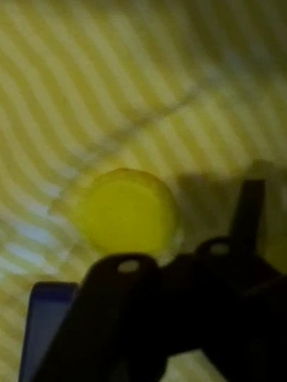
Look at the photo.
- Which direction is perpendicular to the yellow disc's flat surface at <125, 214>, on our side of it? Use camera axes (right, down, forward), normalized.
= x=-0.23, y=0.44, z=-0.87
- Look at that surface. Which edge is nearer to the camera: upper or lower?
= The upper edge.
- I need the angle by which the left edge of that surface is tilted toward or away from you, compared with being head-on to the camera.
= Away from me by 17 degrees.
